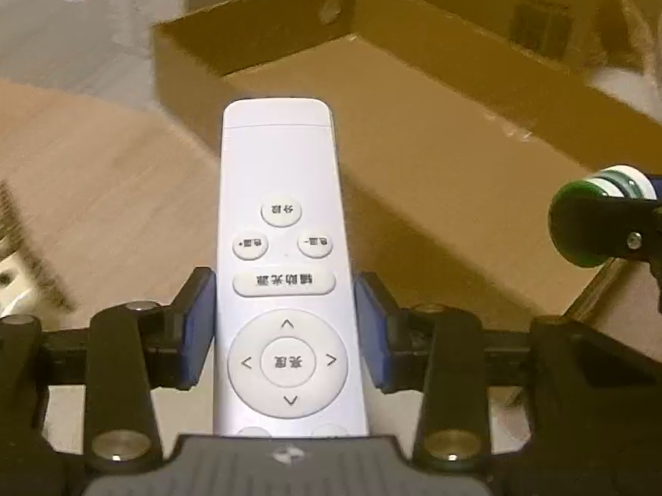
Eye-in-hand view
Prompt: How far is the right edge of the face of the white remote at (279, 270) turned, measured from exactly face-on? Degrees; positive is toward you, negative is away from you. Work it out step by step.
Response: Normal (right, down, forward): (0.07, -0.58, -0.81)
Result: 0

